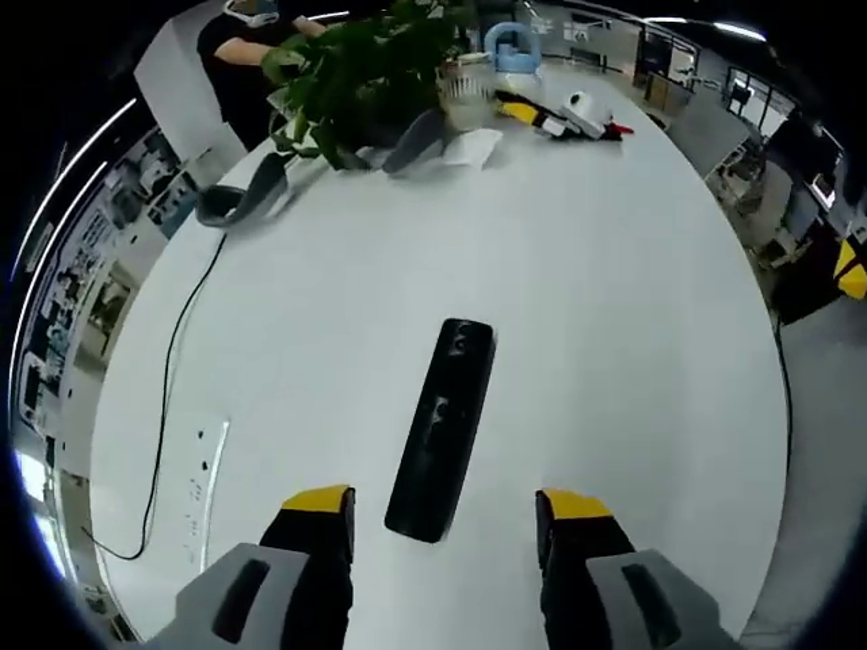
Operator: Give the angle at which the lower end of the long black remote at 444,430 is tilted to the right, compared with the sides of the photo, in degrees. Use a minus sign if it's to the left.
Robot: -15
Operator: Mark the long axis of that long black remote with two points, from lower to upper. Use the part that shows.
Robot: 414,539 and 473,320
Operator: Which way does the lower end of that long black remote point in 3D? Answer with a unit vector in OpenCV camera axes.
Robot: (-0.27, 0.86, -0.43)
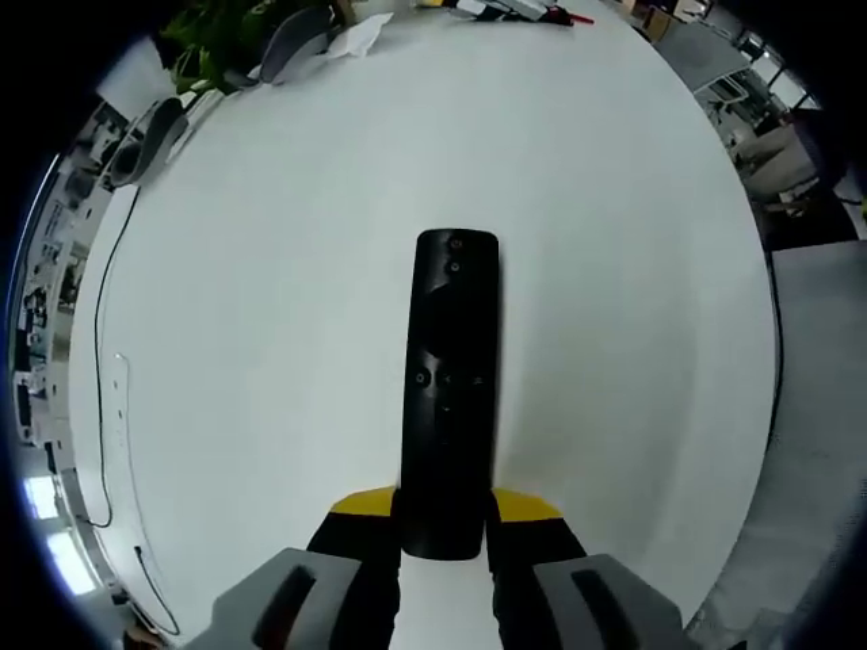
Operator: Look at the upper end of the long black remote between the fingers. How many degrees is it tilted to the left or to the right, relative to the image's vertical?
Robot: 4° right
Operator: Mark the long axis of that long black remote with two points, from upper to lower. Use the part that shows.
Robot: 460,230 and 439,559
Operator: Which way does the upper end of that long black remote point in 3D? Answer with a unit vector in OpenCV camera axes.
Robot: (0.07, -0.98, 0.20)
